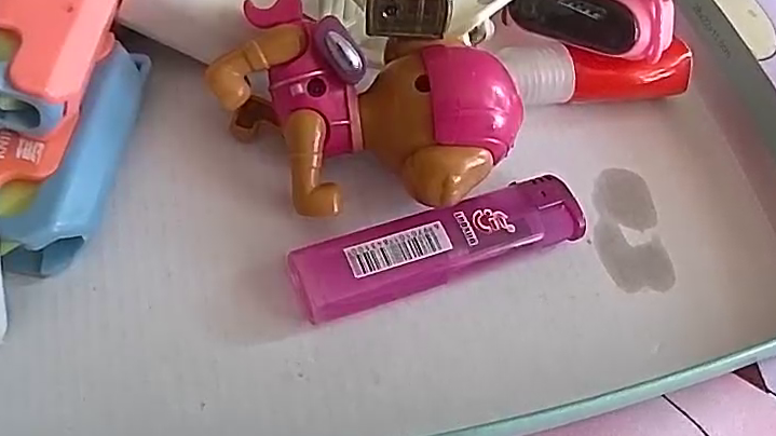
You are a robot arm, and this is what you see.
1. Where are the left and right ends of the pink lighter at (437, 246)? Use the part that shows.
(295, 296) and (577, 194)
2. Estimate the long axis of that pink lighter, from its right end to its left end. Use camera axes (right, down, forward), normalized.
x=-0.89, y=0.29, z=-0.36
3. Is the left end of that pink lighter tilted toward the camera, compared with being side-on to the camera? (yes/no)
Yes
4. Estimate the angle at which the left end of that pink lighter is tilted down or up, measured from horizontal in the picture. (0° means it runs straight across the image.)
20 degrees down
